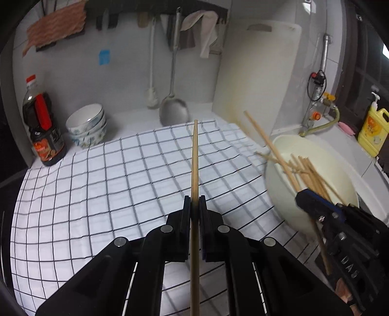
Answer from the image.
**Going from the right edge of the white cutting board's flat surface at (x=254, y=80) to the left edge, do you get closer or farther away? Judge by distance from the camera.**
Farther away

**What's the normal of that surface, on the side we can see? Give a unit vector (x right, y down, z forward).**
[-0.84, 0.24, -0.49]

